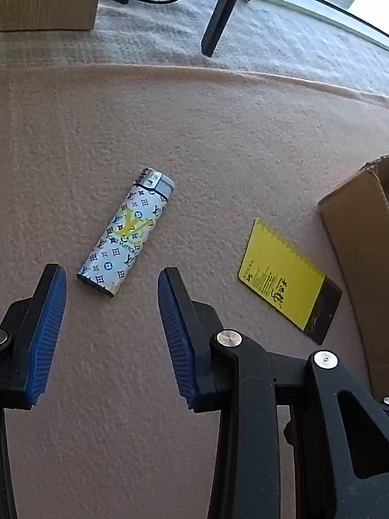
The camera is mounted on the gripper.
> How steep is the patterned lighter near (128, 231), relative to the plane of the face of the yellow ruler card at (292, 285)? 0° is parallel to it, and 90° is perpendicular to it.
2°
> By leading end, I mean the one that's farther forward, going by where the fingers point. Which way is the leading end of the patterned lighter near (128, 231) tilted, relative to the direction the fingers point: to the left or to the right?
right
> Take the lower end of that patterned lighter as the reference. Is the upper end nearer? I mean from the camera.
no
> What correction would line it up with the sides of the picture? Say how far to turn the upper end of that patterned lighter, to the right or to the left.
turn it 31° left
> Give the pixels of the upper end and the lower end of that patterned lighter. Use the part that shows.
(162, 173) and (93, 288)
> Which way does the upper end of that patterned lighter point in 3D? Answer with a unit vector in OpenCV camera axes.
[0.37, -0.82, 0.43]
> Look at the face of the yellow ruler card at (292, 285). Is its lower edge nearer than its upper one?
yes
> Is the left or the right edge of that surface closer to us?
left
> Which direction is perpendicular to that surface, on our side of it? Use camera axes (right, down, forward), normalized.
[0.42, -0.24, -0.88]
